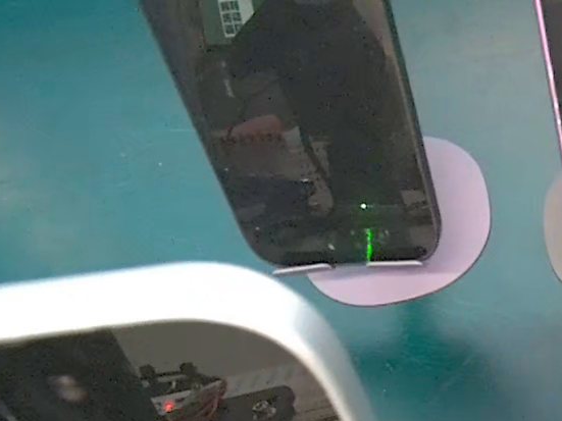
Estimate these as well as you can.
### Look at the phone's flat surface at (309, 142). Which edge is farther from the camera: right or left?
left

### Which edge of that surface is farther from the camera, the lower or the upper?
lower

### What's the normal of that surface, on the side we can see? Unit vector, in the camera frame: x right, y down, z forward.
[-0.27, 0.42, -0.86]

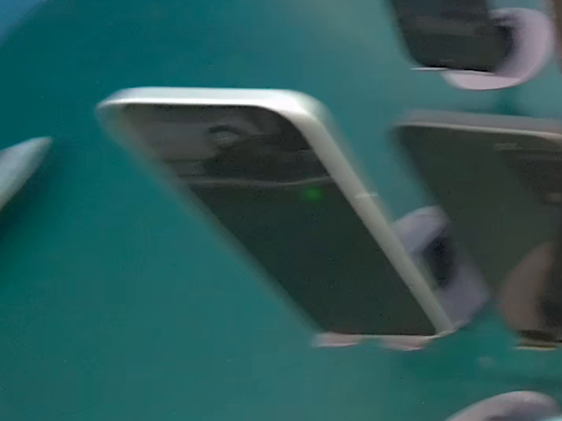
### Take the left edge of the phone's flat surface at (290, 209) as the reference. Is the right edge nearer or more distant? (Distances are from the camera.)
nearer

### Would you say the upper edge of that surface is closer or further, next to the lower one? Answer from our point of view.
closer

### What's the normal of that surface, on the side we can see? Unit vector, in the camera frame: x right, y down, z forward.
[-0.47, 0.73, -0.50]

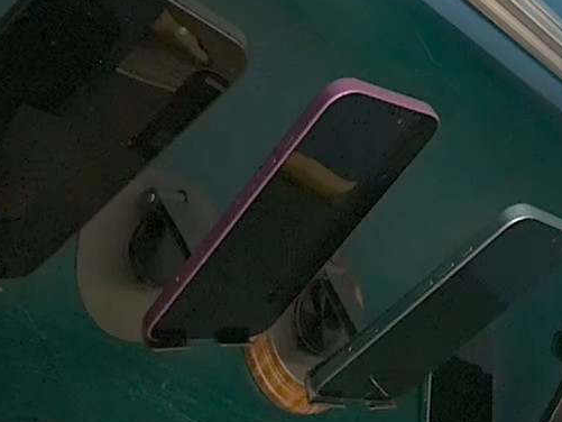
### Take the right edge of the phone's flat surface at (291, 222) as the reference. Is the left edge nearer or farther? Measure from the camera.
nearer

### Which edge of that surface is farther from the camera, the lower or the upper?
lower

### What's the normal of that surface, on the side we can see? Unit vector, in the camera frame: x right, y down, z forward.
[0.36, 0.76, -0.54]

